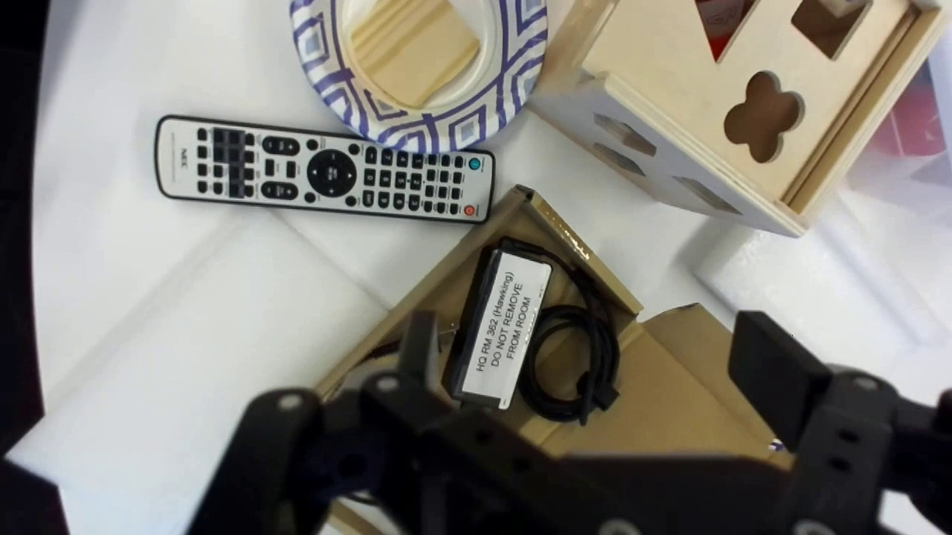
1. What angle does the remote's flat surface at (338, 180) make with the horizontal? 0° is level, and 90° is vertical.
2°
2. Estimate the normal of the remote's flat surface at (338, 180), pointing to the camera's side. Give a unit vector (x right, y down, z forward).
(0.21, 0.24, -0.95)
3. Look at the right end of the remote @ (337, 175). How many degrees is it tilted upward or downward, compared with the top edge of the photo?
7° down
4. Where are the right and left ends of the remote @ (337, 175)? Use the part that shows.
(493, 195) and (154, 152)
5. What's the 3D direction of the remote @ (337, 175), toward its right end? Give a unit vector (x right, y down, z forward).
(0.97, 0.09, 0.23)
